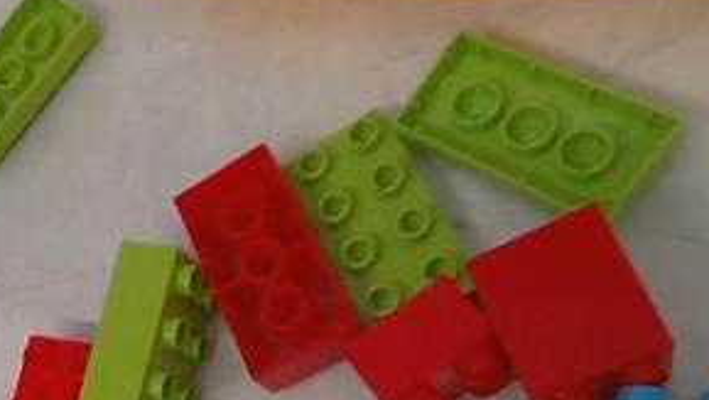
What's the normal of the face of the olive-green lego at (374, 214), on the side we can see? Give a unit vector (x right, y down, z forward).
(-0.26, -0.42, -0.87)
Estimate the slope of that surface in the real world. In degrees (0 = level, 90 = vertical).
2°
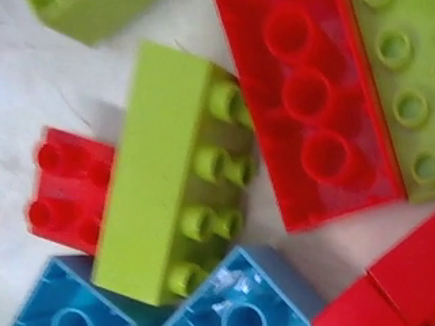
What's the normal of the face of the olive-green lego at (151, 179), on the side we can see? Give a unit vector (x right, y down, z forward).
(-0.48, -0.10, -0.87)
